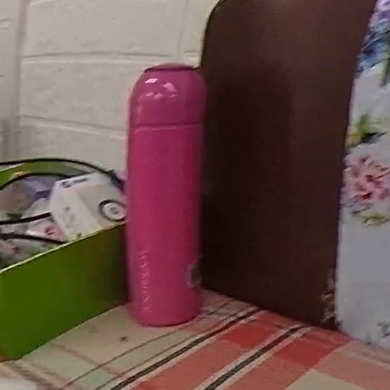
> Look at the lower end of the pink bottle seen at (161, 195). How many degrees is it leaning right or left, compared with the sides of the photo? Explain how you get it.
Ends: lower (166, 327); upper (170, 64)
Result: 1 degree left
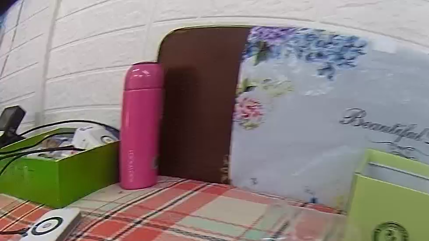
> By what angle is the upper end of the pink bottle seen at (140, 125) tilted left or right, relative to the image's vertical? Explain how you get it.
Ends: upper (148, 62); lower (139, 189)
Result: 4 degrees right
